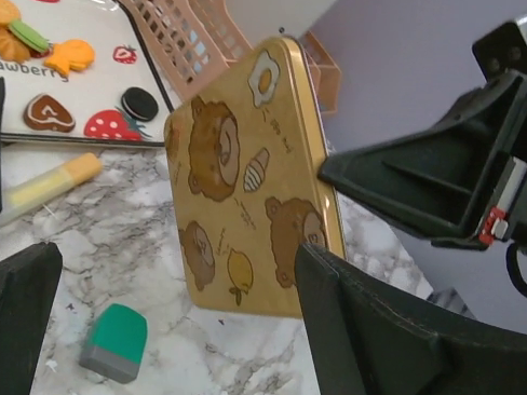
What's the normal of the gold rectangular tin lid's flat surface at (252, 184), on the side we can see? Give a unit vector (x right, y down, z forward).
[-0.74, 0.10, -0.67]
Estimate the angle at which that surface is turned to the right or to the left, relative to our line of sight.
to the left by 49°
